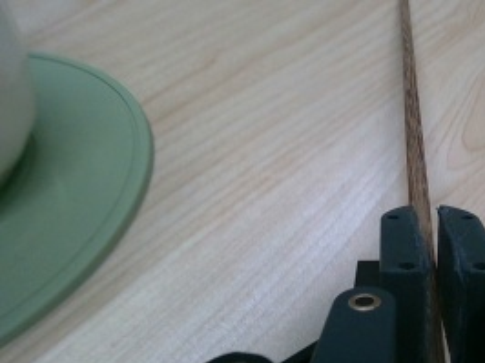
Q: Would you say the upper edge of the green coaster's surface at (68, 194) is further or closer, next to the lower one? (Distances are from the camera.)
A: further
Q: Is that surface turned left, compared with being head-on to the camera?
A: yes
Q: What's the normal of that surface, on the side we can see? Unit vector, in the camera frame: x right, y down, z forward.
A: [-0.18, -0.65, -0.74]
